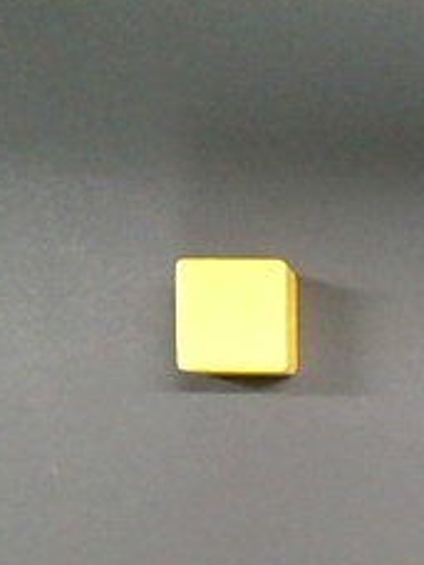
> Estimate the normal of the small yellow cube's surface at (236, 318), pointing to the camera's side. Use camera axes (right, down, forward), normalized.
[-0.15, -0.15, -0.98]
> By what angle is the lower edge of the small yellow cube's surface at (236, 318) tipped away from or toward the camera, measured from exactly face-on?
Toward the camera by 7 deg
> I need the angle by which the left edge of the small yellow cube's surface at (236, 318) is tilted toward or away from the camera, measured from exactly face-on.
Away from the camera by 8 deg
